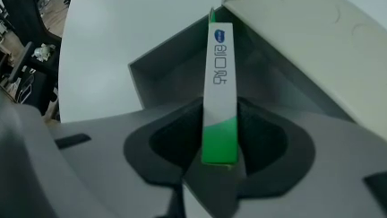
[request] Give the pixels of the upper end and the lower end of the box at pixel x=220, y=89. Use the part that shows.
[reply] x=220, y=21 and x=221, y=164
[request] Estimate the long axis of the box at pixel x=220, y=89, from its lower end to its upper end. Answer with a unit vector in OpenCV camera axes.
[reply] [0.05, -1.00, 0.01]
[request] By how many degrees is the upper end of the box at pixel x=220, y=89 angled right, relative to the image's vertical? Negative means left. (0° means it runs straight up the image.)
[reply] 0
